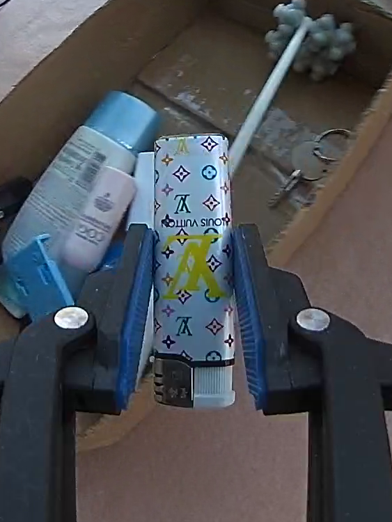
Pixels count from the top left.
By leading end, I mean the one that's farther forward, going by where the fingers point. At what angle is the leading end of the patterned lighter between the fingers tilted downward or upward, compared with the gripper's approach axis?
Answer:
53 deg up
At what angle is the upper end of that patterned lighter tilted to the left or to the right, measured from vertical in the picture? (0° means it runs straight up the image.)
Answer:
1 deg right
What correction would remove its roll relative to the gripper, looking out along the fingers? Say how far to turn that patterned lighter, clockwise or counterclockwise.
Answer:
turn it 1 deg CCW
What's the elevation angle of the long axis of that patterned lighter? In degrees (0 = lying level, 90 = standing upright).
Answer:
11 deg
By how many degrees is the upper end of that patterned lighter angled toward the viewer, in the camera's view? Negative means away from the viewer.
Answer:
-3
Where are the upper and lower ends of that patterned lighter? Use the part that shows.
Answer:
(195, 134) and (191, 408)
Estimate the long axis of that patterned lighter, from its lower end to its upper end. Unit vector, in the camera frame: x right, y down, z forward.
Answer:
(0.01, -1.00, 0.07)
